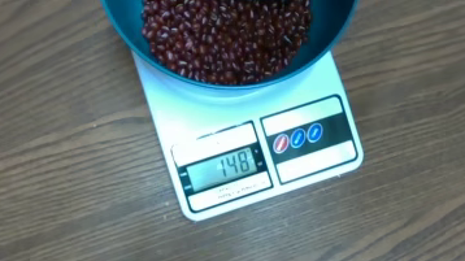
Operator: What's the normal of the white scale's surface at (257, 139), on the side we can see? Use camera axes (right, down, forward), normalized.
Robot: [0.06, -0.09, -0.99]
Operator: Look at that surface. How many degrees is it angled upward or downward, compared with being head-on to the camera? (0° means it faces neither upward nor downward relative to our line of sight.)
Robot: Upward by 4°.
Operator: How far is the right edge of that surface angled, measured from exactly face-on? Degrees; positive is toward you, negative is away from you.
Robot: -7
